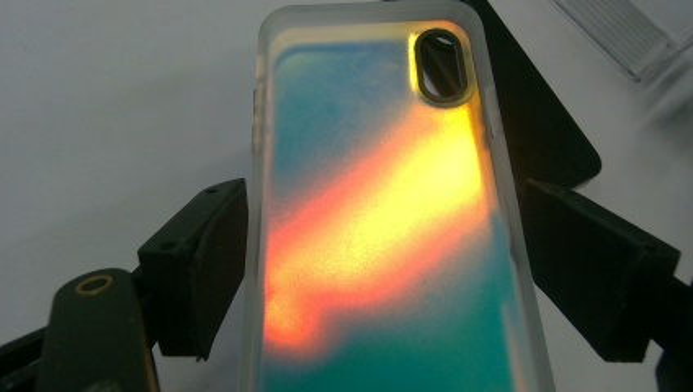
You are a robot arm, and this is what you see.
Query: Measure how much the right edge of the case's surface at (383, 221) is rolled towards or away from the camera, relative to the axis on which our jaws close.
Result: 2° towards.
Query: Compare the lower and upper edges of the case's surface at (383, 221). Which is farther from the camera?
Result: Upper.
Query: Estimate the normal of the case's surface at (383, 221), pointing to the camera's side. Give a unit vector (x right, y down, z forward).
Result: [-0.04, -0.32, -0.95]
